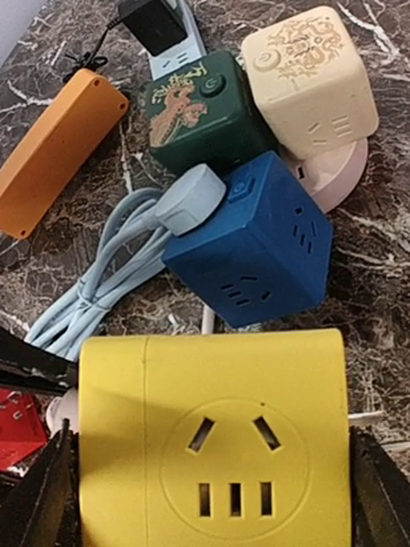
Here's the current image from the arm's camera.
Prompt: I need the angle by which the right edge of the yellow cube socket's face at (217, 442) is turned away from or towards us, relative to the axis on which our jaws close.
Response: towards by 3°

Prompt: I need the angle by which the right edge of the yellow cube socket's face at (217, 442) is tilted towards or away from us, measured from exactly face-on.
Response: towards by 5°

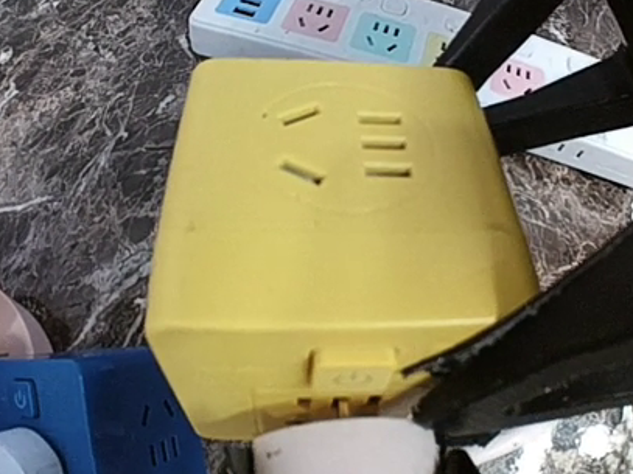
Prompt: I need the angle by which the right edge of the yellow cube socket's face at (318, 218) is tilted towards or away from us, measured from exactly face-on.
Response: away by 5°

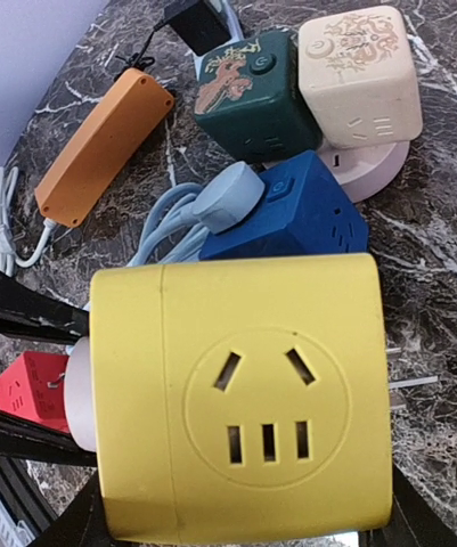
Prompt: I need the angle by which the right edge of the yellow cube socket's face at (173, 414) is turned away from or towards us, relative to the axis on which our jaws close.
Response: away by 2°

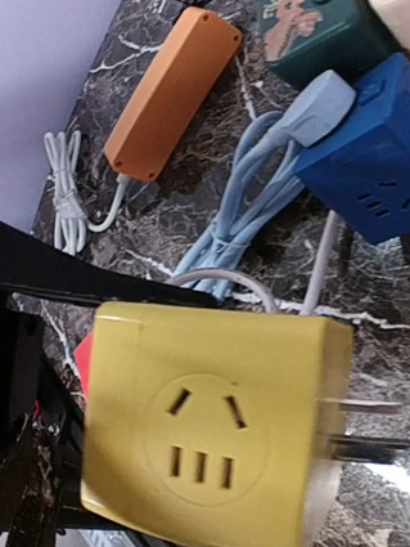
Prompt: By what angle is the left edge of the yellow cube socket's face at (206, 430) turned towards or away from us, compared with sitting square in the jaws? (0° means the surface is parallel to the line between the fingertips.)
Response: away by 19°

